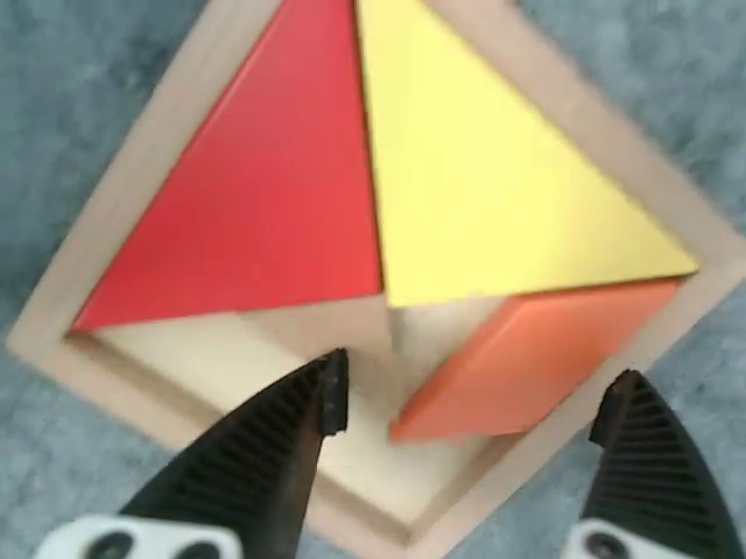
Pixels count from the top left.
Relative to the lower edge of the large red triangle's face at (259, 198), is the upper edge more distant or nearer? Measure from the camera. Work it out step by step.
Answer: Normal (right, down, forward): [0.00, 0.38, -0.92]
Result: nearer
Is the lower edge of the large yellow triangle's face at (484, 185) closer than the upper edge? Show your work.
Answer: Normal (right, down, forward): [0.03, 0.37, -0.93]
Result: no
